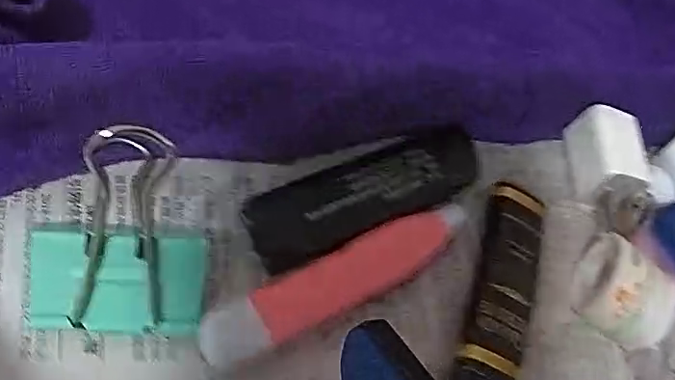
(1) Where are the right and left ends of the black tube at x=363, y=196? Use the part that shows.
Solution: x=474, y=148 and x=249, y=241
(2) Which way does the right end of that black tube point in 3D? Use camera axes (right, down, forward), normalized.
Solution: [0.81, -0.30, 0.50]
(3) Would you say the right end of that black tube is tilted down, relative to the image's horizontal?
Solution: no
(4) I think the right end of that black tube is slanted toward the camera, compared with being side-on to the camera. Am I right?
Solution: no
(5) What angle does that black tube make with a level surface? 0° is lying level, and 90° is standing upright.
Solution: 1 degree
